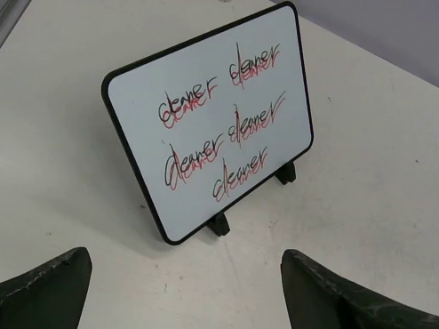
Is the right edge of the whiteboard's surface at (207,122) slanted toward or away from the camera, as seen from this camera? away from the camera
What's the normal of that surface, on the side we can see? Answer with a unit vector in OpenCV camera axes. (0.65, 0.15, -0.74)
